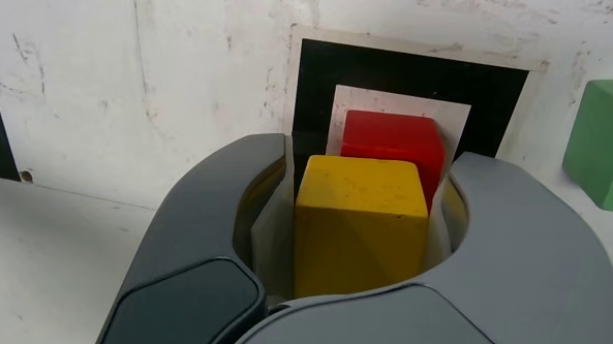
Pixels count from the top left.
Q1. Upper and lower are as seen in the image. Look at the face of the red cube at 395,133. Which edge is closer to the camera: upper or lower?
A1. Lower

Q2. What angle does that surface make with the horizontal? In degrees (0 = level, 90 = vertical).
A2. 88°

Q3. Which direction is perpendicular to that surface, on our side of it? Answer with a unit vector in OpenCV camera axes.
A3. (0.06, -0.87, -0.49)

